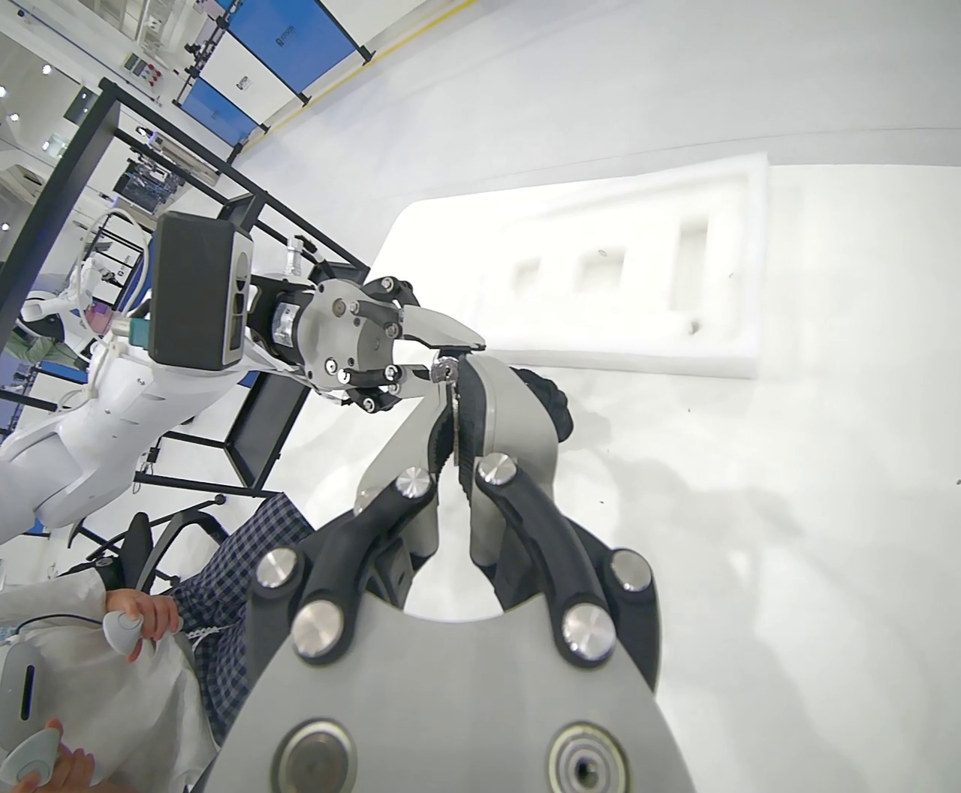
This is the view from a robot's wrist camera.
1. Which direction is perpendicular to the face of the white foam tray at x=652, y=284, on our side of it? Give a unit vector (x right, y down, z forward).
(-0.55, -0.29, -0.78)
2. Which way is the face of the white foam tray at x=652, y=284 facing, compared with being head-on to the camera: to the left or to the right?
Left
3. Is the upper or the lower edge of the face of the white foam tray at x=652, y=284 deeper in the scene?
Upper
